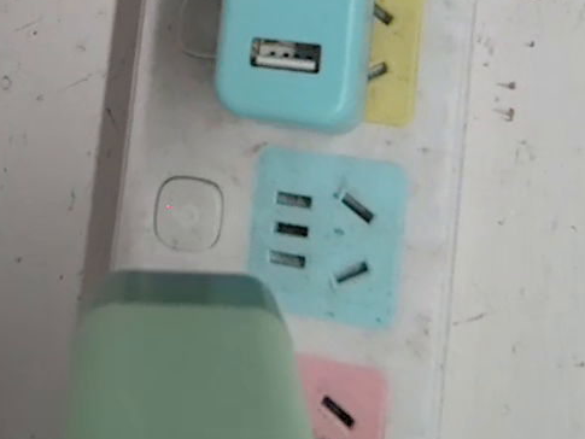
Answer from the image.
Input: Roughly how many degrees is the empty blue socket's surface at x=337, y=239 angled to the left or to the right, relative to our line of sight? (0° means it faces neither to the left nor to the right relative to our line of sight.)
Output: left by 2°
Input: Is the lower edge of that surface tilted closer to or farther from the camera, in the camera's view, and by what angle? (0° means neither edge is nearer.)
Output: farther by 8°
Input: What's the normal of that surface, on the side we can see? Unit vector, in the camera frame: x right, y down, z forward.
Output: x=-0.09, y=0.11, z=-0.99
